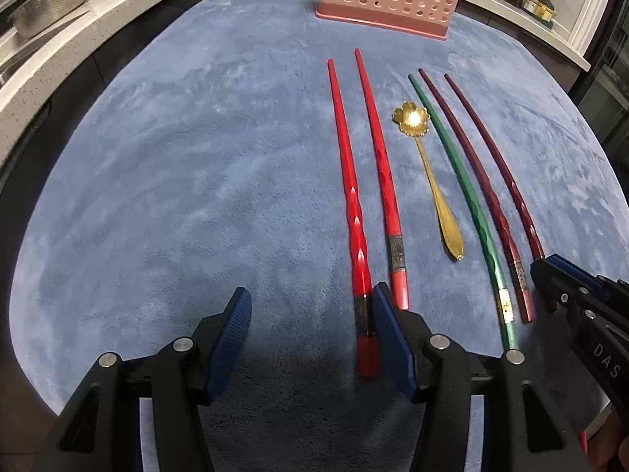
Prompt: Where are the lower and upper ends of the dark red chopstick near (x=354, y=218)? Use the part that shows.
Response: (x=367, y=378) and (x=330, y=59)

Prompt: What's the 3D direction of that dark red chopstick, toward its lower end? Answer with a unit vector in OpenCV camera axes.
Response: x=0.04, y=0.91, z=-0.40

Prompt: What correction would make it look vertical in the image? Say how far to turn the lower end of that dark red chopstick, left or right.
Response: Turn it 7 deg left

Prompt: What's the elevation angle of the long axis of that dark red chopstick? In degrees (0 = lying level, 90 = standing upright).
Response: 0 deg

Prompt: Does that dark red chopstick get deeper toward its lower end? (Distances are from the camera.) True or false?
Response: False

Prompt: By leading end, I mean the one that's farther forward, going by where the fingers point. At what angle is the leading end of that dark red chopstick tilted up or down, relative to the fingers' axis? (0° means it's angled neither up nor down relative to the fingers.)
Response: 47 deg up

